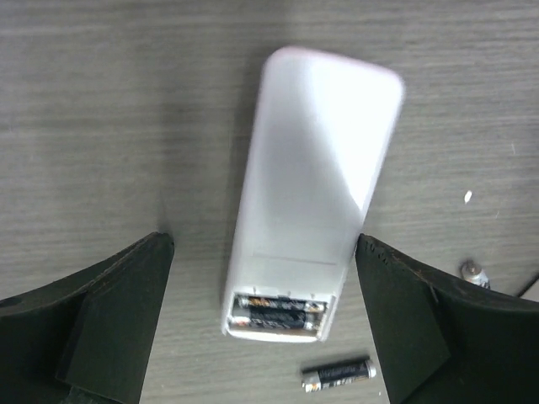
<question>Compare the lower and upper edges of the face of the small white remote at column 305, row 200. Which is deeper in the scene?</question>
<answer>The lower edge</answer>
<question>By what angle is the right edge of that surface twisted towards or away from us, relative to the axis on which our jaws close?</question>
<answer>4 degrees away from us</answer>
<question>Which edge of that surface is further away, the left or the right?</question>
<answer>The right edge</answer>
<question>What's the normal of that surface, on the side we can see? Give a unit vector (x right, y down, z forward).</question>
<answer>x=0.07, y=0.34, z=-0.94</answer>
